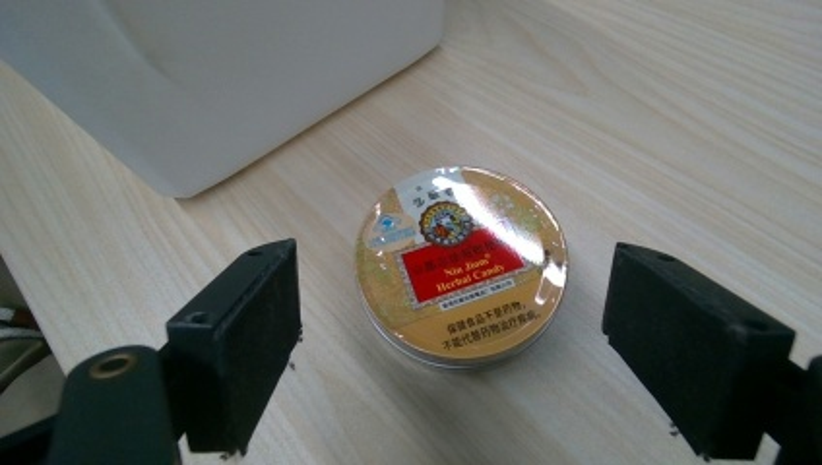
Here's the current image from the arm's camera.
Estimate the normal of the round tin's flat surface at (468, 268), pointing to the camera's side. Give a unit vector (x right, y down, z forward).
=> x=-0.07, y=-0.47, z=-0.88
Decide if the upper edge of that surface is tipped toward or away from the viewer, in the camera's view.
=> away
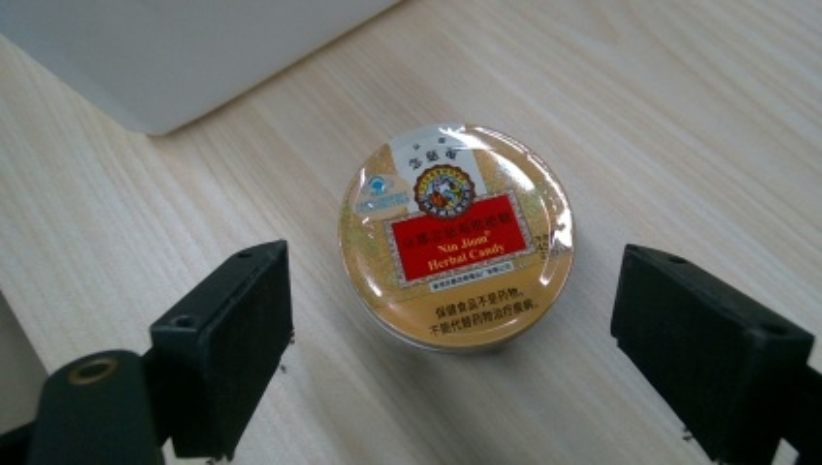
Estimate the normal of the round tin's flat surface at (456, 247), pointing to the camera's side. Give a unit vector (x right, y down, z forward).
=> x=-0.01, y=-0.32, z=-0.95
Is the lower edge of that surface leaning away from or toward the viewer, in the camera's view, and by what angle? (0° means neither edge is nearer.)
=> toward by 17°
